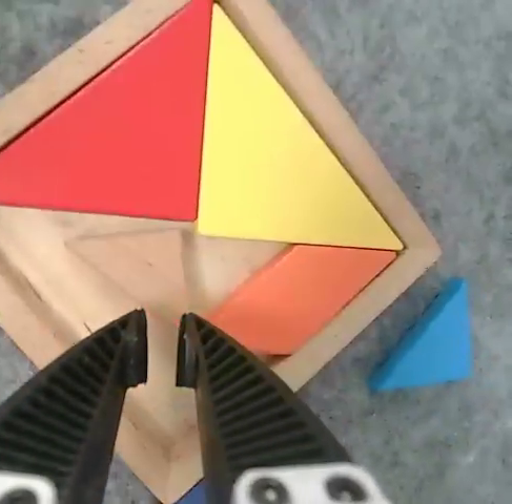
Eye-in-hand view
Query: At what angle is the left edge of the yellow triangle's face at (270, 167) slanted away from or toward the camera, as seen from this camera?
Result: Toward the camera by 22°.
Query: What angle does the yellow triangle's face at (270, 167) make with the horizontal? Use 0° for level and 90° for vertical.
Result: 1°.
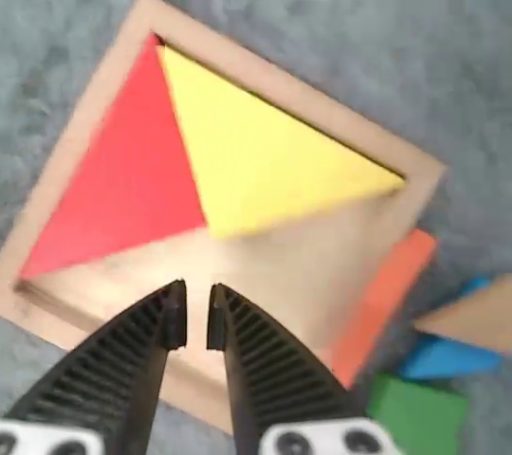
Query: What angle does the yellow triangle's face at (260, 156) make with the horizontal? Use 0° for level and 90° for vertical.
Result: 3°.
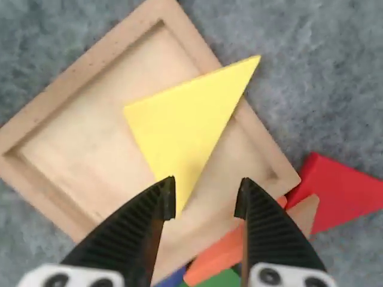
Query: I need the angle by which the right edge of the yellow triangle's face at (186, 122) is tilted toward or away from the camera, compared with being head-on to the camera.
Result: Toward the camera by 2°.
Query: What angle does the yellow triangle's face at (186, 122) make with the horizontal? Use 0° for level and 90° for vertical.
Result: 6°.
